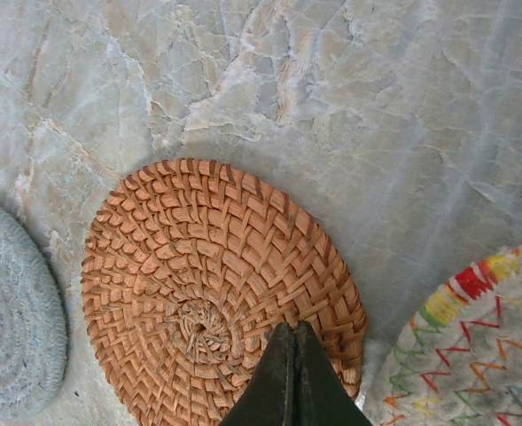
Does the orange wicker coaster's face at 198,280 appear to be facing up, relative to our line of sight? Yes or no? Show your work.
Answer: Normal (right, down, forward): (-0.47, 0.14, -0.87)
Result: no
